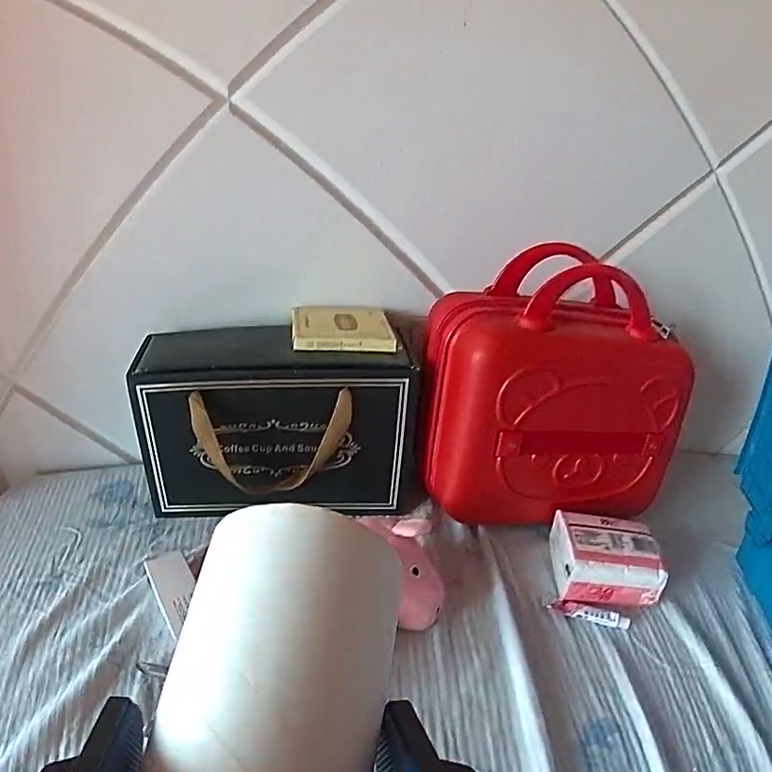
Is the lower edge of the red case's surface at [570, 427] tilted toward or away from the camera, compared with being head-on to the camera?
away from the camera

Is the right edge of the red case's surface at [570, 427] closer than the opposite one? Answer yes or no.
no

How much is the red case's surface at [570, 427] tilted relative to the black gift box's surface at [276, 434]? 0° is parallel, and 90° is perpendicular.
6°

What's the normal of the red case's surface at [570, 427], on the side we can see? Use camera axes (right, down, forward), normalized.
(0.22, 0.42, -0.88)

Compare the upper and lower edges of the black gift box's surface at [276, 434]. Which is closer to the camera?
the upper edge

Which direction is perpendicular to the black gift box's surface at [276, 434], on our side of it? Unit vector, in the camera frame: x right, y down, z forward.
(0.13, 0.46, -0.88)

